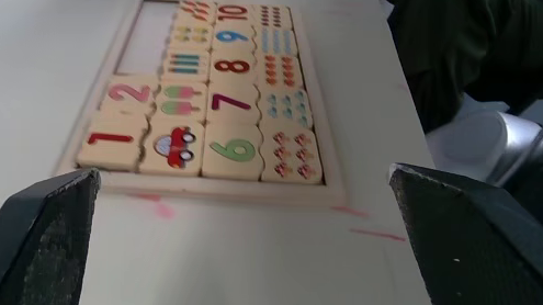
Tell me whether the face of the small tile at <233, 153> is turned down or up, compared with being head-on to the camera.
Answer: up
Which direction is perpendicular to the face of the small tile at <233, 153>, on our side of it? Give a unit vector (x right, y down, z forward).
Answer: x=0.15, y=-0.72, z=-0.67
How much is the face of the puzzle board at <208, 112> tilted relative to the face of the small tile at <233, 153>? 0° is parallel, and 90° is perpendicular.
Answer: 1°
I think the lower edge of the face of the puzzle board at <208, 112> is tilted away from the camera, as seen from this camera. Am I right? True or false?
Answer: false
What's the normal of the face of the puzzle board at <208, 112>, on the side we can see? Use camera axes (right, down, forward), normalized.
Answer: x=0.14, y=-0.73, z=-0.67
